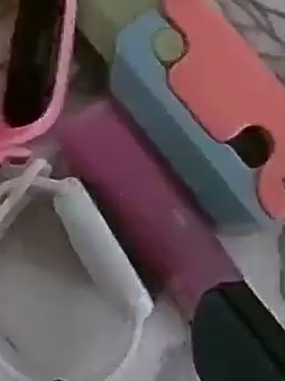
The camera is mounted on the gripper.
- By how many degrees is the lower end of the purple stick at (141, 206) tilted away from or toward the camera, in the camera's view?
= Away by 2°.
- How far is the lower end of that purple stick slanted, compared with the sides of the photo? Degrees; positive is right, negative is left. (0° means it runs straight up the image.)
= 36
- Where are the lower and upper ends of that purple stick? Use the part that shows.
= (210, 304) and (70, 109)
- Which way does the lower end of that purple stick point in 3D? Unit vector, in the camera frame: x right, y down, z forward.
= [0.60, 0.80, 0.01]
